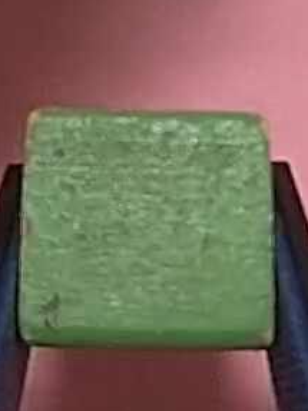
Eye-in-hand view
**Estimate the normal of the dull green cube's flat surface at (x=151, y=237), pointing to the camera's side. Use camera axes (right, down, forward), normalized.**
x=0.03, y=-0.18, z=-0.98

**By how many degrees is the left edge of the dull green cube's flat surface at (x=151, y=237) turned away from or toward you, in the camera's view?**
toward by 1°

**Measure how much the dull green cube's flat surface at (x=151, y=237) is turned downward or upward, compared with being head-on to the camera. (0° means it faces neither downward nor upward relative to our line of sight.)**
up by 8°

